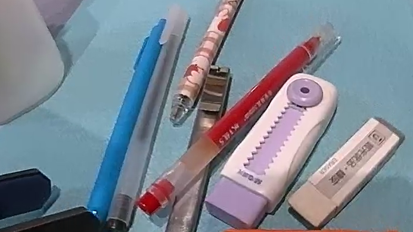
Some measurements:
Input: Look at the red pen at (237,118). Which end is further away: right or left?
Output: The right end.
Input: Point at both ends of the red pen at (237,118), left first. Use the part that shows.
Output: (143,212) and (331,25)
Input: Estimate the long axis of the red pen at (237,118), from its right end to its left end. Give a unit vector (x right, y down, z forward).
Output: [-0.64, 0.60, -0.48]
